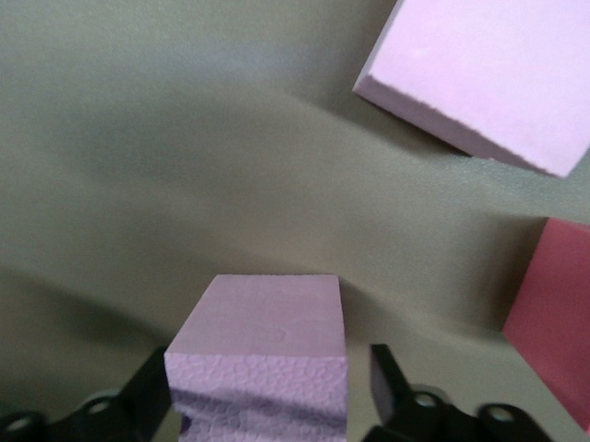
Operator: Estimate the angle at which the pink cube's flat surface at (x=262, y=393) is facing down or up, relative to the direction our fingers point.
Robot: 8° down
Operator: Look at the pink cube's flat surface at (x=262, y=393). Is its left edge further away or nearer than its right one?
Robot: Further away
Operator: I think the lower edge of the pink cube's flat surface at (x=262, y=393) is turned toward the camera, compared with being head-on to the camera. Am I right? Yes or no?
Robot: No
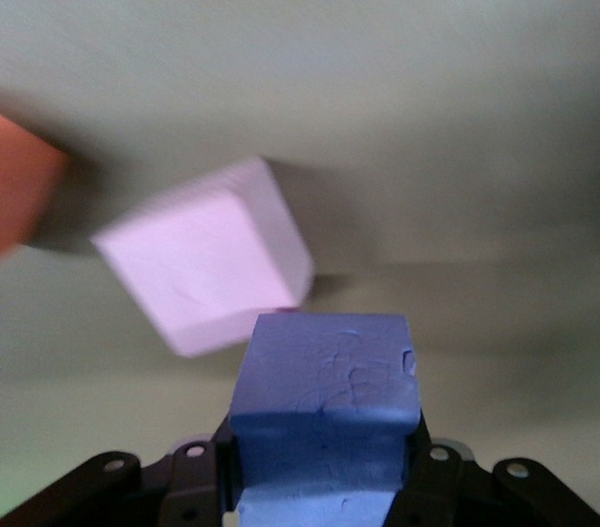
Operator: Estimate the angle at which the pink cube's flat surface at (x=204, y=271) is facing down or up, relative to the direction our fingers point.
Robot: 20° down
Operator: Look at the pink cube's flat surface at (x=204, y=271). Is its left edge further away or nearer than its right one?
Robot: Further away
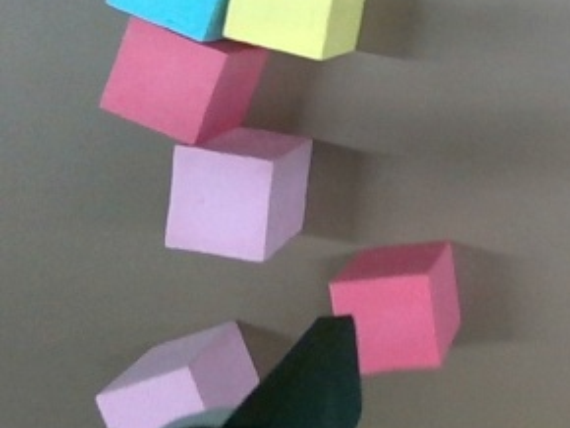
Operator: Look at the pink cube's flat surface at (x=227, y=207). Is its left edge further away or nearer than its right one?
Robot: Further away
